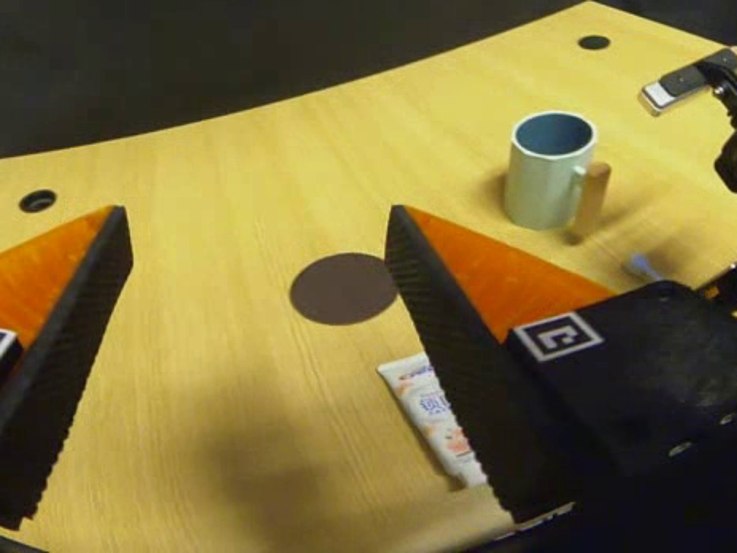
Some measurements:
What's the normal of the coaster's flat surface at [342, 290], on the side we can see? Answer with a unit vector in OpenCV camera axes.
x=-0.07, y=-0.56, z=-0.83
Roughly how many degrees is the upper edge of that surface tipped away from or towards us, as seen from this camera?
Away from us by 32 degrees
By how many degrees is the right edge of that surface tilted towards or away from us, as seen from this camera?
Towards us by 6 degrees
